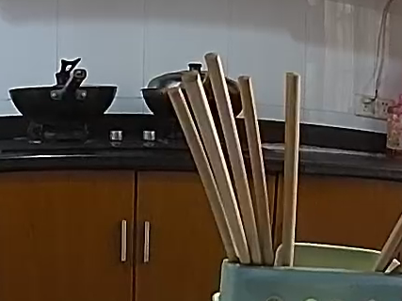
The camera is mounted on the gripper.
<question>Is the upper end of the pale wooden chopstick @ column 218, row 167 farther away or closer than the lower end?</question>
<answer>Closer</answer>
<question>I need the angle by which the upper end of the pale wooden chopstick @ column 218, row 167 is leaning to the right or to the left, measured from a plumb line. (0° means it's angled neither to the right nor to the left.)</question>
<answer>19° to the left</answer>
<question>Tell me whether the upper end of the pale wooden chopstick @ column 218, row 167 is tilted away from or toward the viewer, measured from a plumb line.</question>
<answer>Toward the viewer</answer>
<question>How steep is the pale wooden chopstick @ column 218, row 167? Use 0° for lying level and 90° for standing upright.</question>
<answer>61°</answer>
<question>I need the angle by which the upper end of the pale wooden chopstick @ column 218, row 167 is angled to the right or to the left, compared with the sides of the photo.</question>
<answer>17° to the left</answer>
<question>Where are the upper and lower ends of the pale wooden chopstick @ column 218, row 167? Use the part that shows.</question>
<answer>column 187, row 71 and column 247, row 264</answer>
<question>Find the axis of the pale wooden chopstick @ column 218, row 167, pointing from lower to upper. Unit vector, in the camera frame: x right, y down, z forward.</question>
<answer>[-0.28, -0.87, -0.40]</answer>
